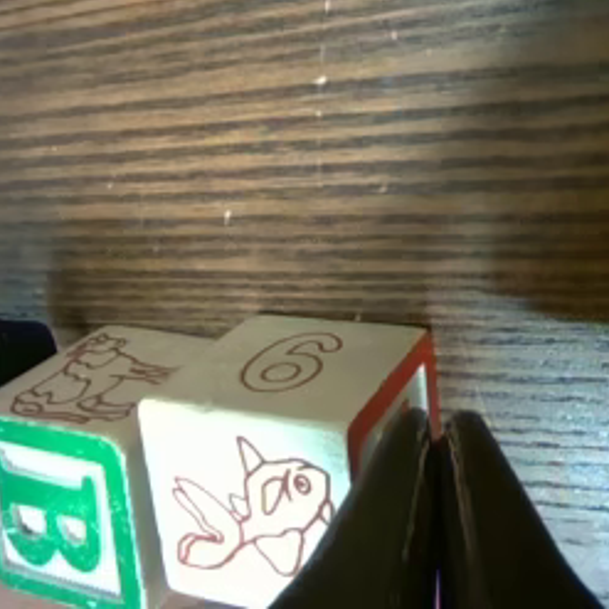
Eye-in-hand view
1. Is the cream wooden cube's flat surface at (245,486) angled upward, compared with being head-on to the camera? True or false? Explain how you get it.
Normal (right, down, forward): x=-0.47, y=0.35, z=-0.81
Result: false
